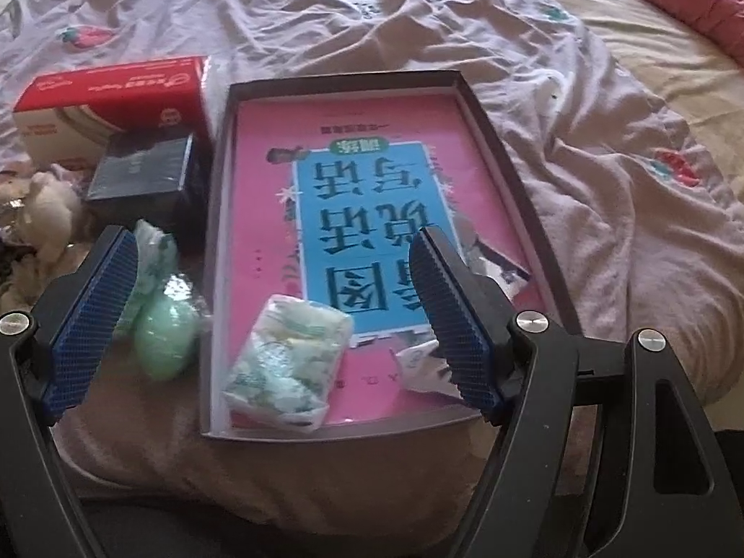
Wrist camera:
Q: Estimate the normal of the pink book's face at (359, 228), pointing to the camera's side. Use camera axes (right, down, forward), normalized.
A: (0.09, -0.47, -0.88)
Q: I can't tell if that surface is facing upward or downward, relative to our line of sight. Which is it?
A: up
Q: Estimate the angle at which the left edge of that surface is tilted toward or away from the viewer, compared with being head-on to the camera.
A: toward by 4 deg
